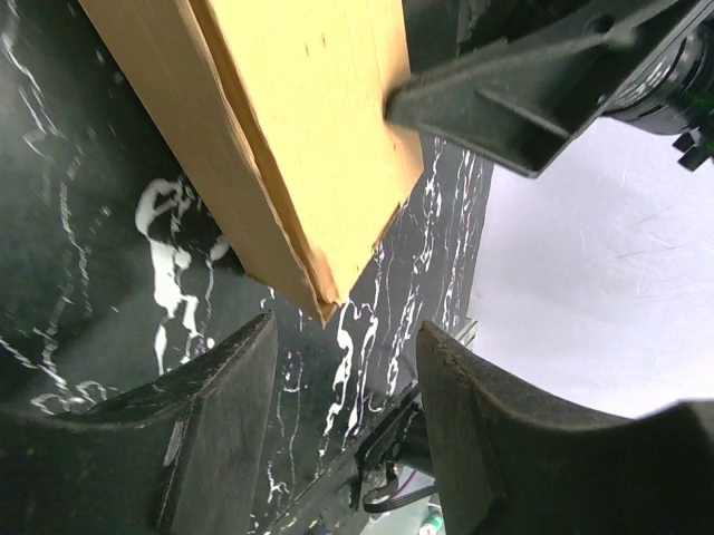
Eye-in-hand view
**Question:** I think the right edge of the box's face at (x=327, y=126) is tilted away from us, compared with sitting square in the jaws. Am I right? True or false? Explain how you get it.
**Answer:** Normal (right, down, forward): x=0.86, y=0.22, z=-0.46
Line between the fingertips: x=1.00, y=0.00, z=0.01
Result: True

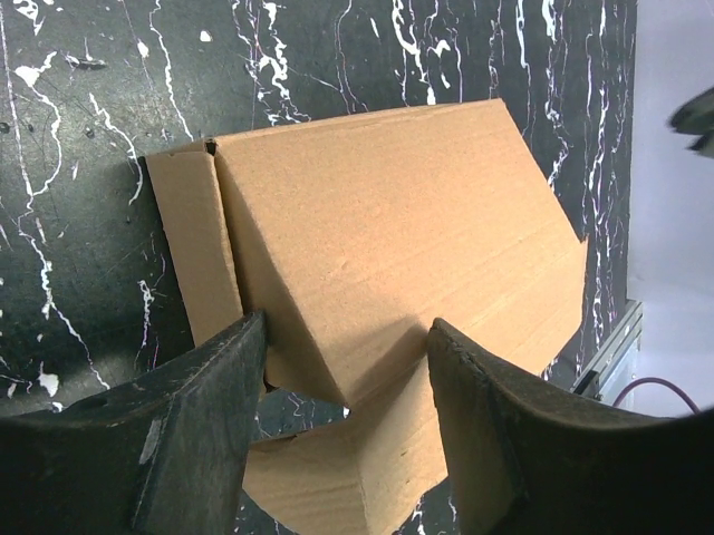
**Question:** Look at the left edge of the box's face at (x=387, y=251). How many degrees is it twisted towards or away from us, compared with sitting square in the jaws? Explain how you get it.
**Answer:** Normal (right, down, forward): x=0.55, y=-0.31, z=-0.77
Line between the fingertips: x=1.00, y=0.00, z=0.01
Result: 33 degrees towards

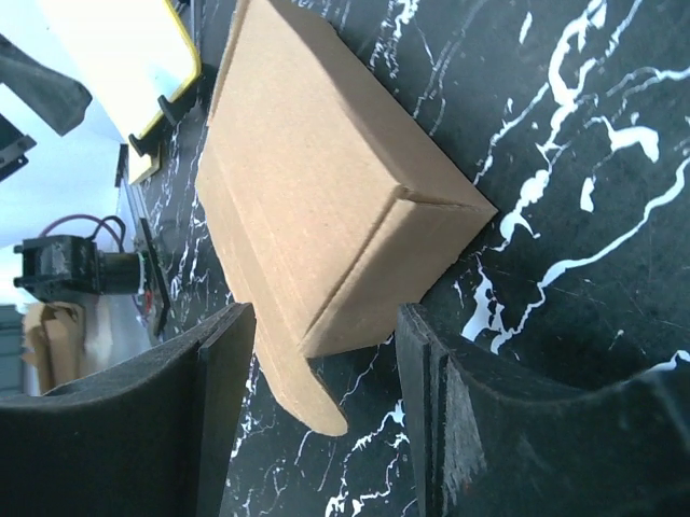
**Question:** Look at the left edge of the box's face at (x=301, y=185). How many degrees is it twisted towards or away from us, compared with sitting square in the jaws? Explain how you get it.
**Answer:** Normal (right, down, forward): x=-0.79, y=-0.02, z=-0.62
Line between the fingertips: x=1.00, y=0.00, z=0.03
Result: 53 degrees away

